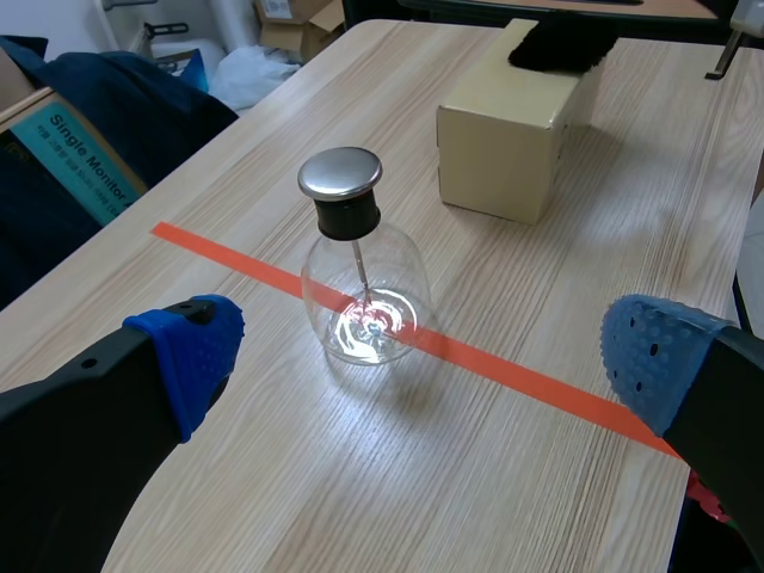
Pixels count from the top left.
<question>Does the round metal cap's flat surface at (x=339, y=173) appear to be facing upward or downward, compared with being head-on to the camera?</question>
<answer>Upward.</answer>
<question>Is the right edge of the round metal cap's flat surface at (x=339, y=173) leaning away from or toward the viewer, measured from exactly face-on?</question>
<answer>Toward the viewer.</answer>
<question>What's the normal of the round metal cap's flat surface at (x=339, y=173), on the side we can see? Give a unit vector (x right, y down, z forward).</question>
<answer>x=-0.11, y=-0.64, z=-0.76</answer>
